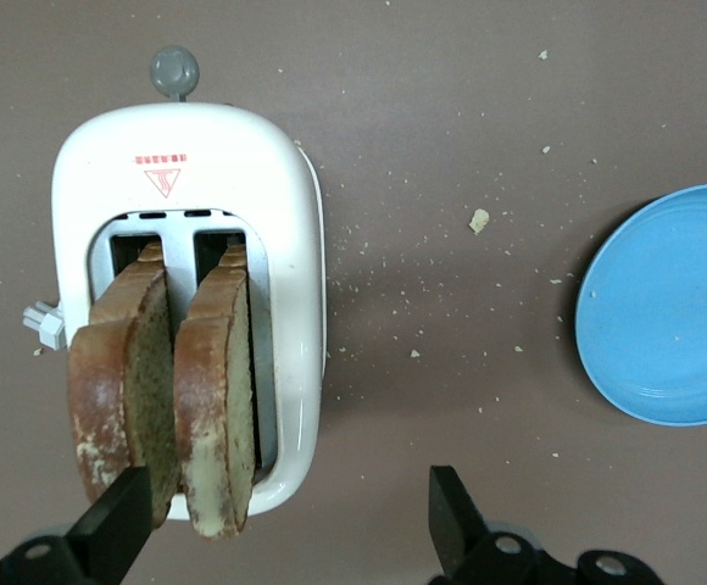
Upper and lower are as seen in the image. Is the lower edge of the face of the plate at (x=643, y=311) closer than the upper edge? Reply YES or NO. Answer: NO
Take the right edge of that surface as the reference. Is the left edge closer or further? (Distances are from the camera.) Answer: Closer.
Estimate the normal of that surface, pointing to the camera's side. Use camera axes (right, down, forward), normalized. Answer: [0.07, 0.19, -0.98]
